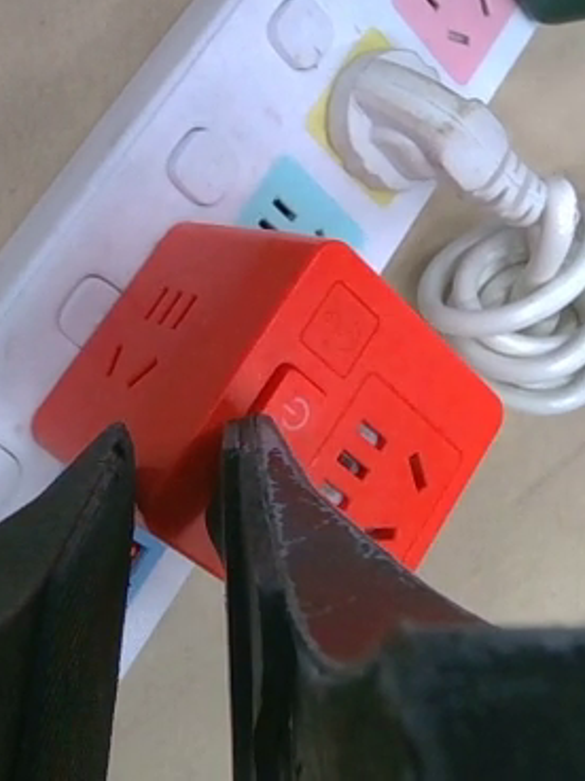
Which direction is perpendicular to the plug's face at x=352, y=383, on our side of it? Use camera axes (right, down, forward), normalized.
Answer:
(0.52, 0.14, -0.85)
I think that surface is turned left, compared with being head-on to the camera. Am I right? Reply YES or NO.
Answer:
NO
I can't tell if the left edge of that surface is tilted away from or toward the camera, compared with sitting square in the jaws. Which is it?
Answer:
Toward.
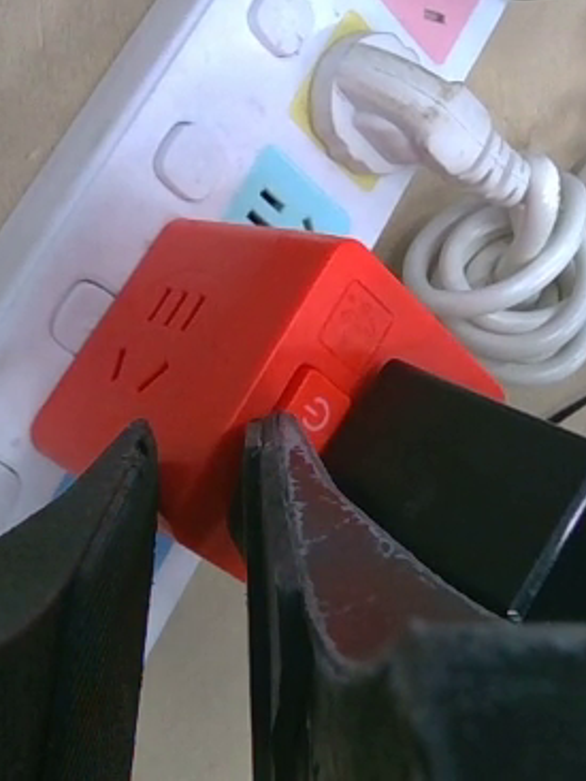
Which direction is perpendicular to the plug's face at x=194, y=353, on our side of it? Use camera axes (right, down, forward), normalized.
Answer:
(-0.63, -0.44, -0.64)
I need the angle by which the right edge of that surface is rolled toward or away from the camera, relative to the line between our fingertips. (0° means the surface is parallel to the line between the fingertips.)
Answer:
41° toward.
